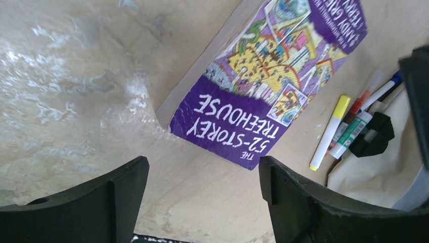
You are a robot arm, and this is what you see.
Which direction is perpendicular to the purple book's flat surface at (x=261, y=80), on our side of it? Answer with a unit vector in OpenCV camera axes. (0.43, 0.48, -0.77)
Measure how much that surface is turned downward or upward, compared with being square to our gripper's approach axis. 15 degrees upward
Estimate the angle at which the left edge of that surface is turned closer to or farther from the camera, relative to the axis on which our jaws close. 26 degrees closer to the camera
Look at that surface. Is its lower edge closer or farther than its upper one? farther
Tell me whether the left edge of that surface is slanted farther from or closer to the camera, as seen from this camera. closer to the camera
